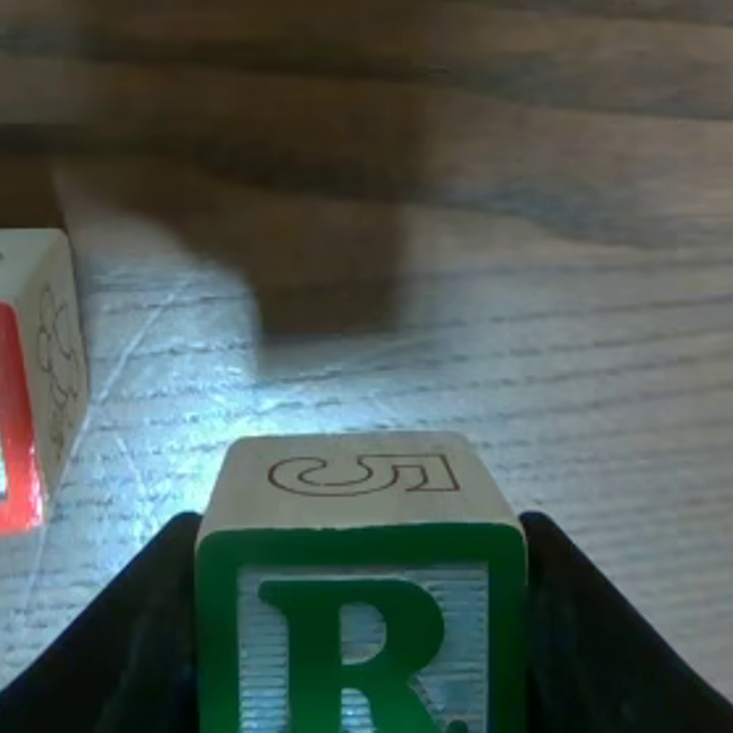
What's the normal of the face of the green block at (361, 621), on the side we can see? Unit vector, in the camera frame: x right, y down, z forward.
[0.05, 0.17, -0.98]

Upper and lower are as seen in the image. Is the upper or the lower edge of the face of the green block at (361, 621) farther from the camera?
The lower edge.

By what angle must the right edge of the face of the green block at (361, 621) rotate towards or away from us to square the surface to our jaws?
Turn it 2 degrees towards us.

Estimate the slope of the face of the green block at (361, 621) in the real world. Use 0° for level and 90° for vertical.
16 degrees.

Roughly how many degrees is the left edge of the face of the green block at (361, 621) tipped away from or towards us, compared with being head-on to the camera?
3 degrees towards us.

